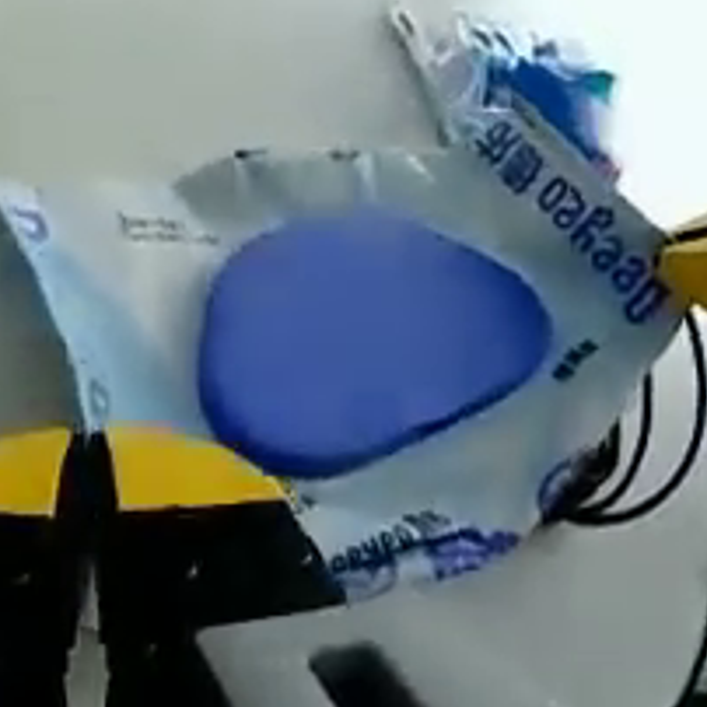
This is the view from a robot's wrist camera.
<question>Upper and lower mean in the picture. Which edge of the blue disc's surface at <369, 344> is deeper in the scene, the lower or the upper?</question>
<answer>the upper edge</answer>
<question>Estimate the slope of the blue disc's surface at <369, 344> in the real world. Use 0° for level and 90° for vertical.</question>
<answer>12 degrees</answer>
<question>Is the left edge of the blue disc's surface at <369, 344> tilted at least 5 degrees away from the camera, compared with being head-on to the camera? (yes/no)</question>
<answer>no</answer>
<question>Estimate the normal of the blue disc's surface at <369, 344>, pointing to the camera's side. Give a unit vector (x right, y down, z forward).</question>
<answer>(0.44, -0.37, -0.82)</answer>
